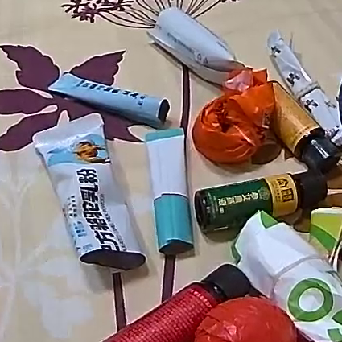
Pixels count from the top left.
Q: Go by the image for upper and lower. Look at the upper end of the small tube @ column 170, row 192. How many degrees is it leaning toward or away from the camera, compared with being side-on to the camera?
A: Away by 43°.
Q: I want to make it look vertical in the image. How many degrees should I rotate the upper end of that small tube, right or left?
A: Turn it right by 6°.
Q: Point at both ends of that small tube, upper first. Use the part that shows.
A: column 163, row 129 and column 176, row 254
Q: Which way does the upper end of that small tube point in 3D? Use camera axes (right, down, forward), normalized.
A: [-0.08, -0.71, 0.70]
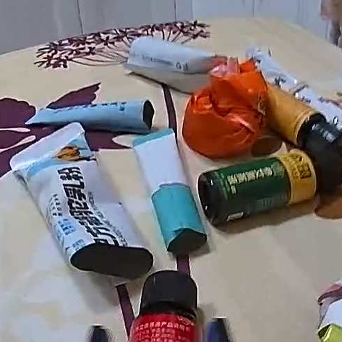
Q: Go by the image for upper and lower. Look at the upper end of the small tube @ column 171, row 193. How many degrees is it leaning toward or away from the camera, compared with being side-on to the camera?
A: Away by 54°.
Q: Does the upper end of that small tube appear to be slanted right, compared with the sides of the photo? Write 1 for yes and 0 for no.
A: 0
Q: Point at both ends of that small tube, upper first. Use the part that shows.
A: column 149, row 133 and column 192, row 252
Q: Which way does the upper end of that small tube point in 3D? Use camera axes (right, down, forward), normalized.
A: [-0.21, -0.54, 0.82]
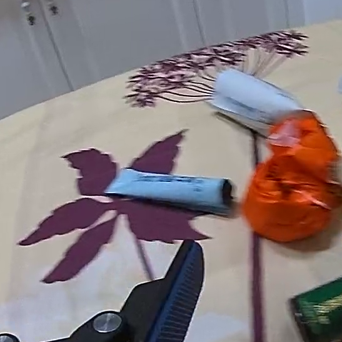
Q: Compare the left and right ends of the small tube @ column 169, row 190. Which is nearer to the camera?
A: Right.
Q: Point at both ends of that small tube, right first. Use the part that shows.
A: column 232, row 200 and column 107, row 178
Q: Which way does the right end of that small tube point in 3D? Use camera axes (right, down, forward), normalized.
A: [0.73, 0.09, -0.68]
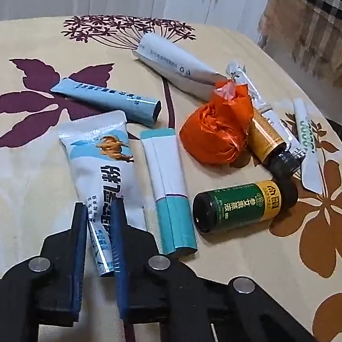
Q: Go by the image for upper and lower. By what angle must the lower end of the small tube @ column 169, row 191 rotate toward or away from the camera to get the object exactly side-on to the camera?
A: Turn it away from the camera by 38°.
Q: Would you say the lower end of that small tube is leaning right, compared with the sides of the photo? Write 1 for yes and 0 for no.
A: 1
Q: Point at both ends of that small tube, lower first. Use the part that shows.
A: column 180, row 255 and column 156, row 127
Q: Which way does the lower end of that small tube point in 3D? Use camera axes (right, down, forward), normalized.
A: [0.17, 0.75, -0.64]
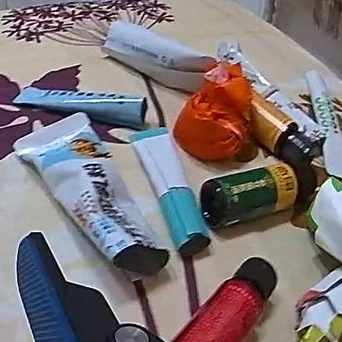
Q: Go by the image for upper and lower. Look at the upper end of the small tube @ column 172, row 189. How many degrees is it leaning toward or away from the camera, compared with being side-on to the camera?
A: Away by 48°.
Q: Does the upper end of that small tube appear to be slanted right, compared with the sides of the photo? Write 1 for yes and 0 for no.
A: 0
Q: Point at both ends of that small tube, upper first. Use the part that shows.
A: column 147, row 126 and column 194, row 253
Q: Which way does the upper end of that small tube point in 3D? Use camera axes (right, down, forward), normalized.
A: [-0.26, -0.60, 0.75]
